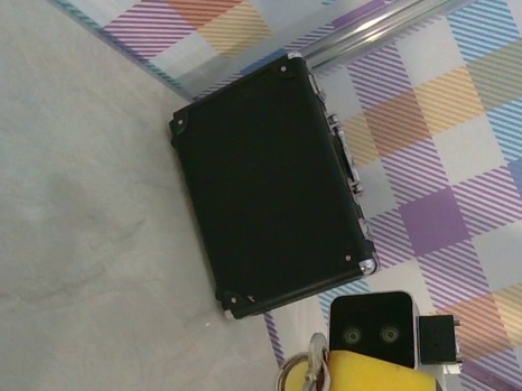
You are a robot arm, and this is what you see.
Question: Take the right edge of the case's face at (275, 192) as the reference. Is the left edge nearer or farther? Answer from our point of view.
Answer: Farther

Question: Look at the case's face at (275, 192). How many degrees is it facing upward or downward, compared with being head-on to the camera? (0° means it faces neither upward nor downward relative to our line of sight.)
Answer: Upward by 10 deg

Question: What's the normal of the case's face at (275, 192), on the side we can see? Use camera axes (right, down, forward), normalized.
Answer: (-0.46, -0.15, -0.88)

